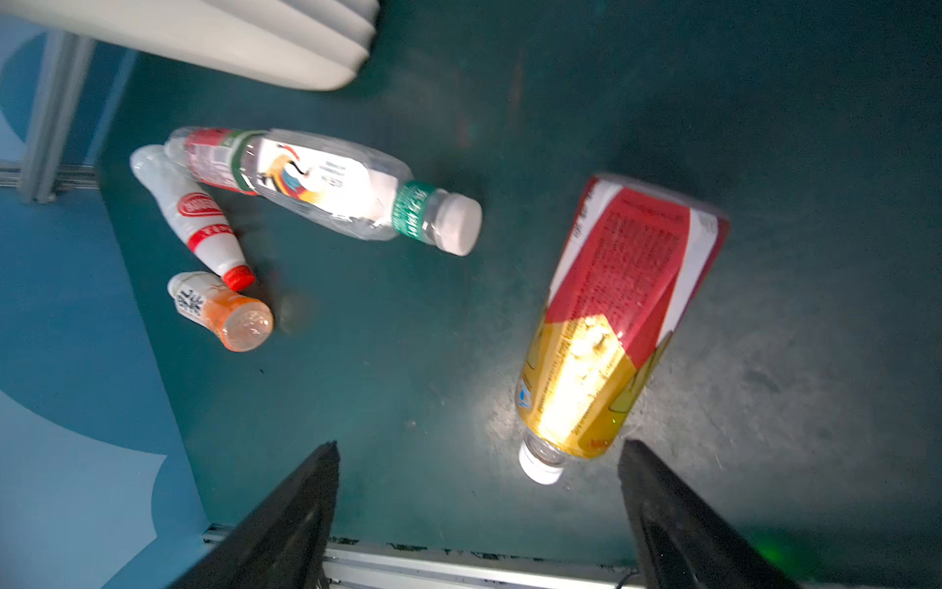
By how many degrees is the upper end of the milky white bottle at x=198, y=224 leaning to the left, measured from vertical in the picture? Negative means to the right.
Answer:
37
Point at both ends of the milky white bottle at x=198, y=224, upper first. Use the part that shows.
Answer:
x=141, y=147 and x=246, y=287
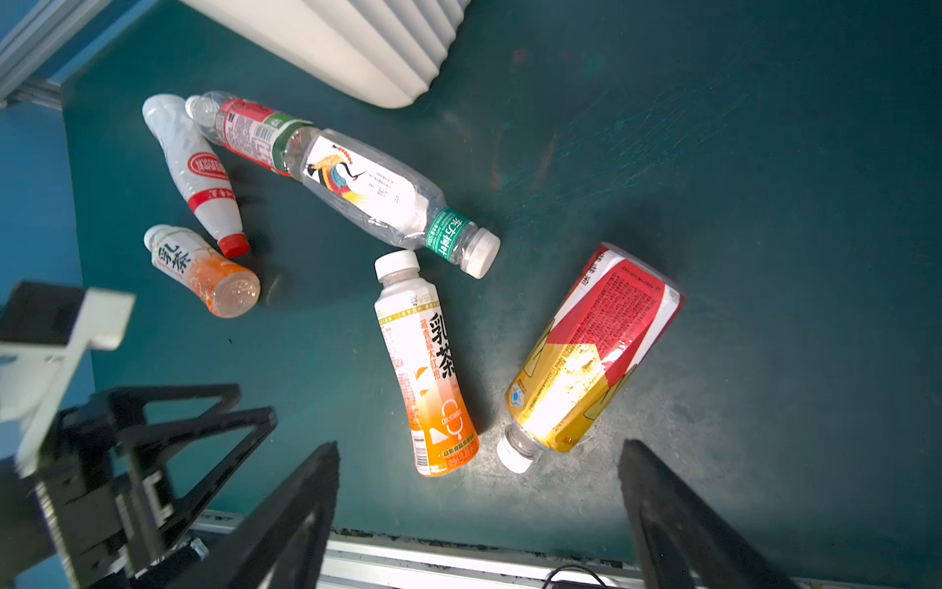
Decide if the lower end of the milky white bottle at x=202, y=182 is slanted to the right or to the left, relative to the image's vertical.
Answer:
right
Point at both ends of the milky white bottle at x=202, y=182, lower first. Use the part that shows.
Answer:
x=240, y=255 and x=157, y=94
